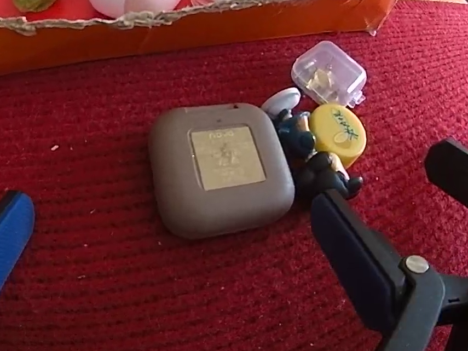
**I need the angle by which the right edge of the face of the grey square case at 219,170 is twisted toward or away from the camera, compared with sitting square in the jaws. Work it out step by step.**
Normal (right, down, forward): [0.27, -0.40, -0.88]
Line between the fingertips: [0.98, -0.02, 0.20]
Result: away by 5 deg

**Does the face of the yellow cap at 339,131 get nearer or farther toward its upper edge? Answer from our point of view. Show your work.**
Normal (right, down, forward): [0.29, -0.40, -0.87]
Result: farther

